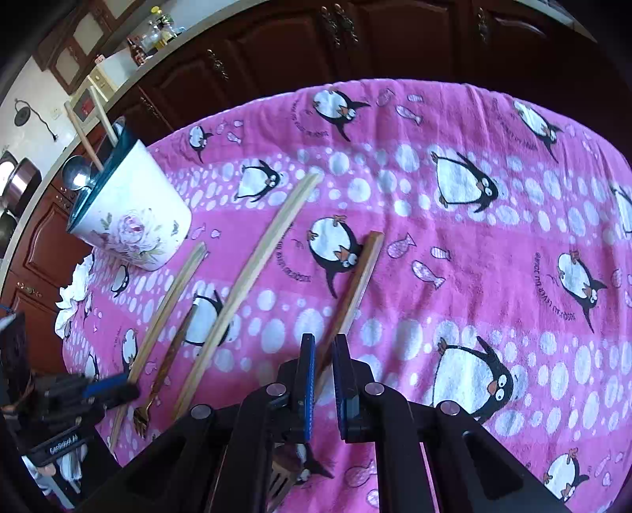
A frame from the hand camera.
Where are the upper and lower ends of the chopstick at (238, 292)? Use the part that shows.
(316, 170) and (176, 420)
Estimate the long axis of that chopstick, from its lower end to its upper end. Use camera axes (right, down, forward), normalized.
x=0.45, y=-0.83, z=0.34
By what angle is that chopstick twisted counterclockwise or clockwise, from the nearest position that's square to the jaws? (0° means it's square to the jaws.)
30 degrees CW
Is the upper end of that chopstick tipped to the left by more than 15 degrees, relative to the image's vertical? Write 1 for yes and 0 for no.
0
